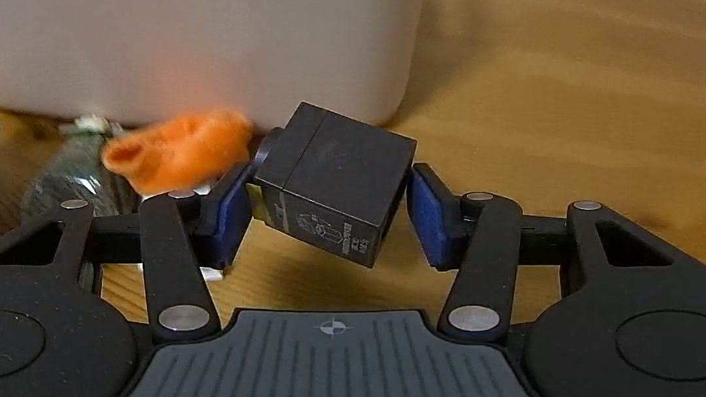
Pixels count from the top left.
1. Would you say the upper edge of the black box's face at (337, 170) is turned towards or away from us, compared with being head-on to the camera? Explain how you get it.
Normal (right, down, forward): x=0.07, y=-0.52, z=-0.85
Result: Away from us
